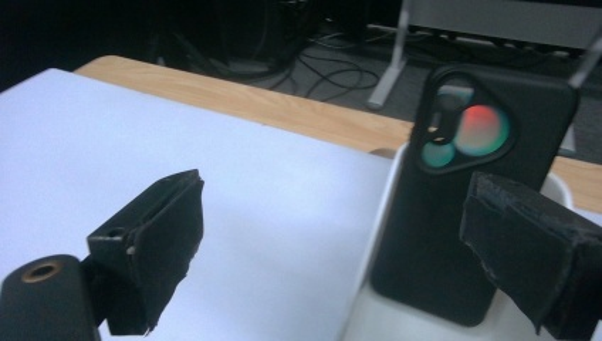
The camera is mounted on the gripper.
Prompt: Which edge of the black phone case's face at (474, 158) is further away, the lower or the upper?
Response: lower

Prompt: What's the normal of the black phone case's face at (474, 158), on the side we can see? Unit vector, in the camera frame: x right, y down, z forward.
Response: [-0.30, 0.23, -0.93]

